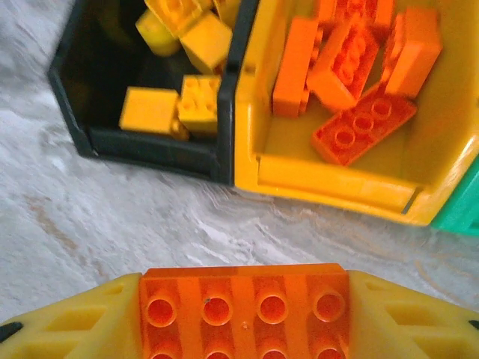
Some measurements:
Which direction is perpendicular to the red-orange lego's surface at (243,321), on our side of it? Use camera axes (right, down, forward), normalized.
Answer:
x=-0.03, y=-0.09, z=-1.00
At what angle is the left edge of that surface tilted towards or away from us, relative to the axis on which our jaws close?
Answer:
away by 1 degree
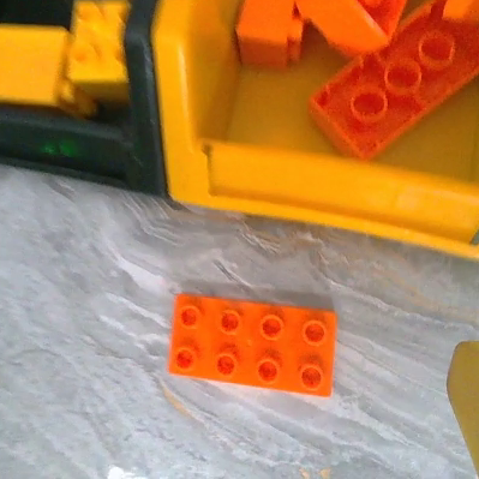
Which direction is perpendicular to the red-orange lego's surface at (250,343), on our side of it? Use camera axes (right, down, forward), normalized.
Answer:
x=-0.12, y=-0.09, z=-0.99
